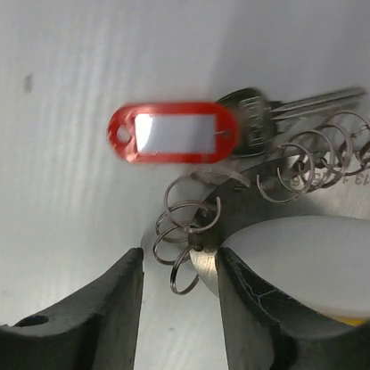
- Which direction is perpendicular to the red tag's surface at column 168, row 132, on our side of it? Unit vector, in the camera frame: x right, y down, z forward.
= x=-0.09, y=0.35, z=-0.93
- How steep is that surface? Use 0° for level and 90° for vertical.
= 1 deg.
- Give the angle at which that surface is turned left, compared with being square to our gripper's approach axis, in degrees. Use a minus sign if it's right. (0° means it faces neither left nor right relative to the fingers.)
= 6
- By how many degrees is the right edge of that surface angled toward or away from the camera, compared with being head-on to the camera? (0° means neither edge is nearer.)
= 8 deg toward the camera.
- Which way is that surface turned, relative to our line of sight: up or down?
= Down.
